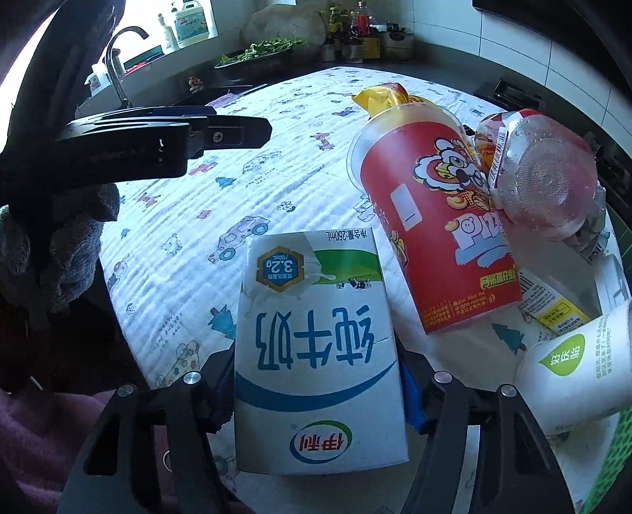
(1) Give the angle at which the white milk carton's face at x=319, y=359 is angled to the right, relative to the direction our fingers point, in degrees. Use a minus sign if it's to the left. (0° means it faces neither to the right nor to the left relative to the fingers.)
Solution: -6
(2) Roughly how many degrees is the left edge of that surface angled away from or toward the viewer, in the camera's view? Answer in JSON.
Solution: {"direction": "away", "degrees": 3}
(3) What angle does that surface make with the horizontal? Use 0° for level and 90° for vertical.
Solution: 4°
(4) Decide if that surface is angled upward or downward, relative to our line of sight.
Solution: Up
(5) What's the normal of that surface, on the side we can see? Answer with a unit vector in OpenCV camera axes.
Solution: [-0.06, -0.55, -0.83]
